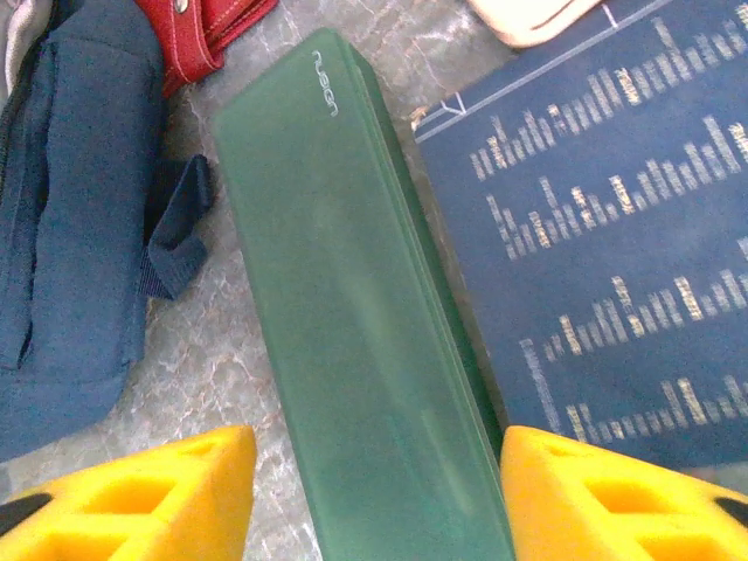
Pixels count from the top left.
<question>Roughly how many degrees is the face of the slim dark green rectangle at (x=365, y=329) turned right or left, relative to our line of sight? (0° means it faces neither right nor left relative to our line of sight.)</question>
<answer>31° left</answer>
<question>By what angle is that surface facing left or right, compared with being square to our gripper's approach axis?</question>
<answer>32° left</answer>
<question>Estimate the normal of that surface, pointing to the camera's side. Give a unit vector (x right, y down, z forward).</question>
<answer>(-0.50, -0.02, -0.87)</answer>
